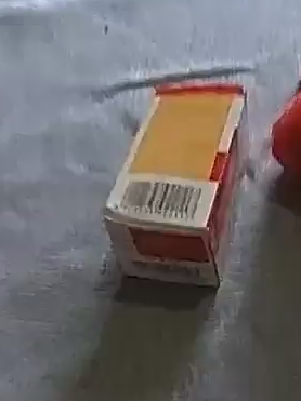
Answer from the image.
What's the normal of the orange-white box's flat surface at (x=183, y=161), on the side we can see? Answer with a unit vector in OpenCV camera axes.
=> [-0.23, -0.60, -0.77]
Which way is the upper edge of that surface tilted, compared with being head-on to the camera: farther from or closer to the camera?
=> Farther.
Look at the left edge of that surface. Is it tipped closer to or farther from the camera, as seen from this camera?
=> Farther.
